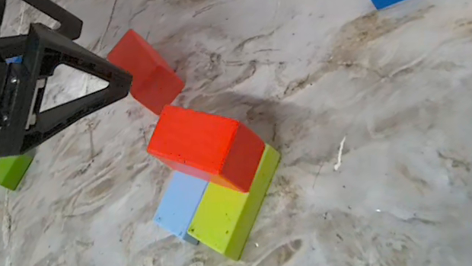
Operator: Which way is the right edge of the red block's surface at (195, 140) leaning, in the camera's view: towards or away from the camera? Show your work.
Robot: Normal (right, down, forward): (-0.55, -0.38, -0.75)
Result: towards
